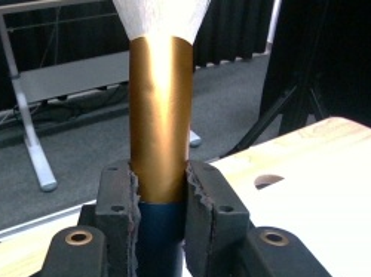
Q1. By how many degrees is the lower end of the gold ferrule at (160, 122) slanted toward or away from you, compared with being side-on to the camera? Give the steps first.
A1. Ends: lower (157, 202); upper (163, 35)
Axis, upper to lower (right, down, forward): [-0.04, 1.00, 0.06]
Result: 1° away from me

